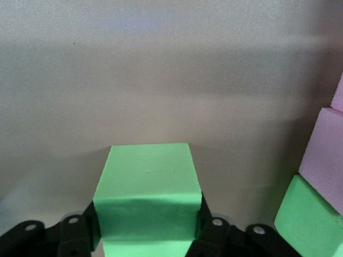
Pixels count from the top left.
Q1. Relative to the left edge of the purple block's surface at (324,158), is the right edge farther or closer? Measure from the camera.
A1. Closer

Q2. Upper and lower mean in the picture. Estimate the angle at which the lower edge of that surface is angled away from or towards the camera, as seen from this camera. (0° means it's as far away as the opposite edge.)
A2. Towards the camera by 3°

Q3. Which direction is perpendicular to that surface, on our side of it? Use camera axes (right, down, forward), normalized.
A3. [-1.00, -0.07, -0.02]

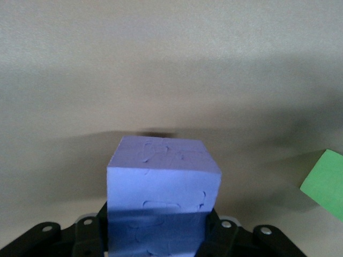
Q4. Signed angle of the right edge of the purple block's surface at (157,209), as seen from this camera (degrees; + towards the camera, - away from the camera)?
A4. -4

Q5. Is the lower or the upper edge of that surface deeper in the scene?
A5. The lower edge

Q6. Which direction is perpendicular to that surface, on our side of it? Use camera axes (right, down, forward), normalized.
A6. [0.11, 0.26, -0.96]

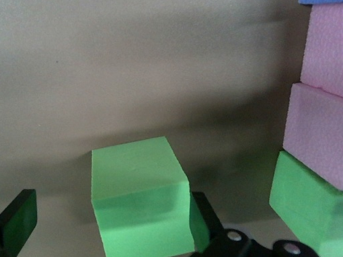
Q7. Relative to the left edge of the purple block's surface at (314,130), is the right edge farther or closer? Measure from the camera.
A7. Closer

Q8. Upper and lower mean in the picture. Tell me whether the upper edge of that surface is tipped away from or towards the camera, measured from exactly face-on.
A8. Towards the camera

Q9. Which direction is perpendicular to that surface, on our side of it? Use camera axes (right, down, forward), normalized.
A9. [-0.98, 0.08, -0.18]

